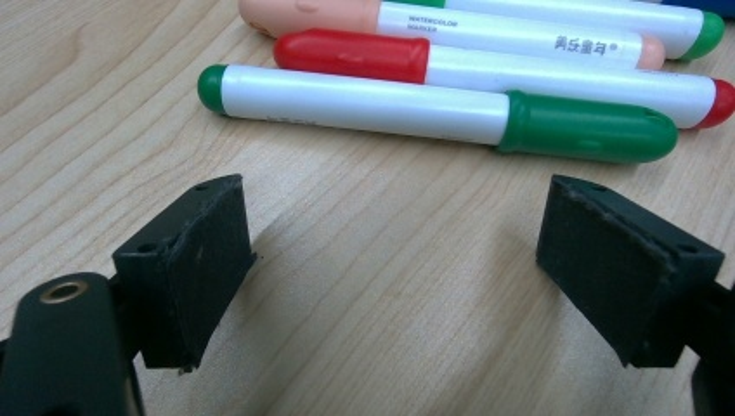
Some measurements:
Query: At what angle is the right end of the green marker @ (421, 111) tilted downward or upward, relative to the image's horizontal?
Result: 7° down.
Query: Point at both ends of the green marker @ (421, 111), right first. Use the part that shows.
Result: (675, 143) and (198, 85)
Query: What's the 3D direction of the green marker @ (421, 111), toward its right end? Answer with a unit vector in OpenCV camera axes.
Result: [0.99, 0.14, -0.07]
